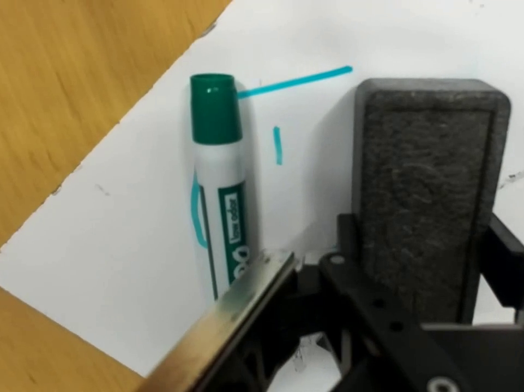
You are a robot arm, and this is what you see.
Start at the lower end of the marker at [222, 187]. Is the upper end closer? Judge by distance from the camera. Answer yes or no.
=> yes
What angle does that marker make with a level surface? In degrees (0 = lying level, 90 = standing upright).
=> 0°
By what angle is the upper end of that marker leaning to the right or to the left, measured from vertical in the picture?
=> 4° to the left
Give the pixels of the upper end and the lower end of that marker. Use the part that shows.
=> [213, 73] and [230, 297]
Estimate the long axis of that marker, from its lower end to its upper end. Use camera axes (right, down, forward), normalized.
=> x=-0.03, y=-0.93, z=-0.38
